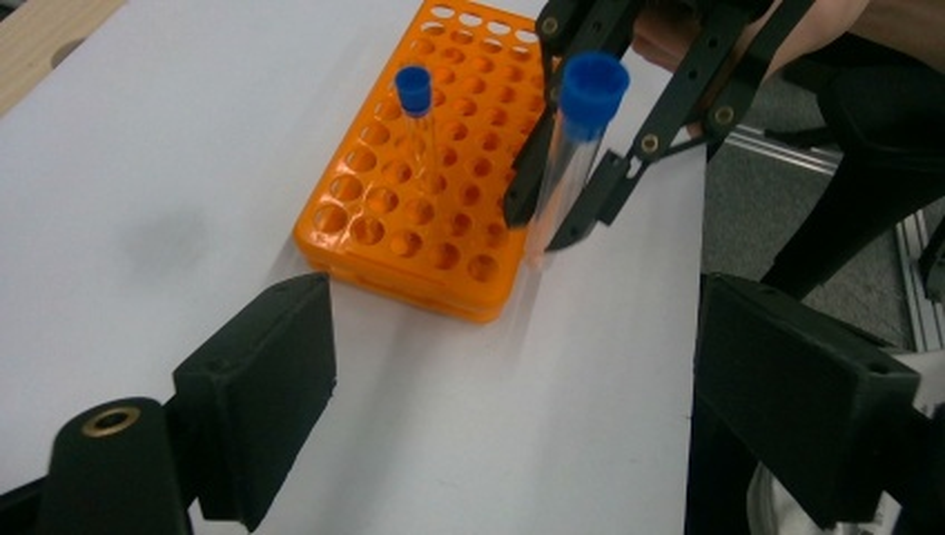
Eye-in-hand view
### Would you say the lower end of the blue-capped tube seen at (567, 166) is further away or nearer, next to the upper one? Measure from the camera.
further away

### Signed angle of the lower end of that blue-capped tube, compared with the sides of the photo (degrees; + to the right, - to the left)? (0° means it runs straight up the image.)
-19

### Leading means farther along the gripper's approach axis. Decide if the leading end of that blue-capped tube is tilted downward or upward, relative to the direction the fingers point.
downward

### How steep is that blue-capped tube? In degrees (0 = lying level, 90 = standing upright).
83°

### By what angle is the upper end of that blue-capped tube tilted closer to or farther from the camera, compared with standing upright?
6° closer to the camera

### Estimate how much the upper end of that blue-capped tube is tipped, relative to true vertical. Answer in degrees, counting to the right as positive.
-3

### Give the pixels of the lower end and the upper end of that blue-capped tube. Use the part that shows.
(532, 267) and (605, 54)

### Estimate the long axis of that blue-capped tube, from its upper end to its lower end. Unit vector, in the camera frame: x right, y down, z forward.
(-0.02, 0.39, 0.92)

